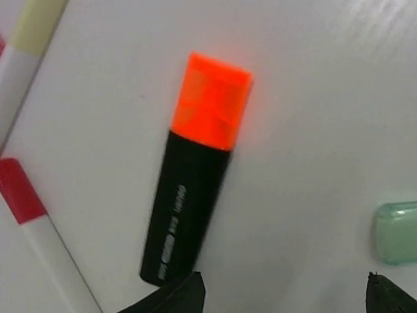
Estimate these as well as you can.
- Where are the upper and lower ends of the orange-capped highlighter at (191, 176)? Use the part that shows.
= (224, 63) and (160, 285)
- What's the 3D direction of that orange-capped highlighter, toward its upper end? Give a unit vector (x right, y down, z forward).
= x=0.29, y=-0.93, z=-0.23
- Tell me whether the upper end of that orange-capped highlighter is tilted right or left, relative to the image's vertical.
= right
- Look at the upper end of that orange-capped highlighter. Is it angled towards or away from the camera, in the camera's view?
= towards the camera
